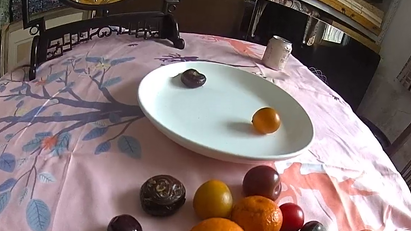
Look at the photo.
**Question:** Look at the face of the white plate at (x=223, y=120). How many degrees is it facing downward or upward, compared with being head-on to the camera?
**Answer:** Upward by 55 degrees

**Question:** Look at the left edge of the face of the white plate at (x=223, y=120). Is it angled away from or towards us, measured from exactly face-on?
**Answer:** Towards us

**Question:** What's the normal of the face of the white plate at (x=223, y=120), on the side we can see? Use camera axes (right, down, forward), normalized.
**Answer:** (0.19, -0.81, -0.55)

